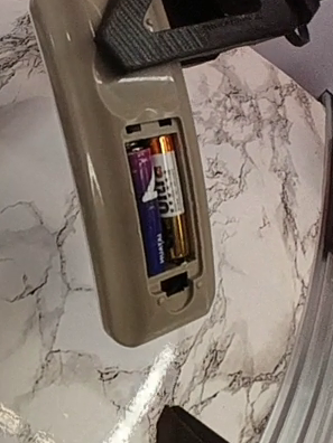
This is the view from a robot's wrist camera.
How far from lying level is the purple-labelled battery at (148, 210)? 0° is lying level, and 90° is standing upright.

35°

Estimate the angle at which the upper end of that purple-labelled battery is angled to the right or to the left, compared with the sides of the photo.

to the left by 8°

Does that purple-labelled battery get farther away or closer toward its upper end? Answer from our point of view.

closer

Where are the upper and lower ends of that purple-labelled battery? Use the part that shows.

(138, 145) and (156, 275)

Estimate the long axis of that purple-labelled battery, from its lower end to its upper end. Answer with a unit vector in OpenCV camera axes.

(-0.12, -0.96, -0.26)

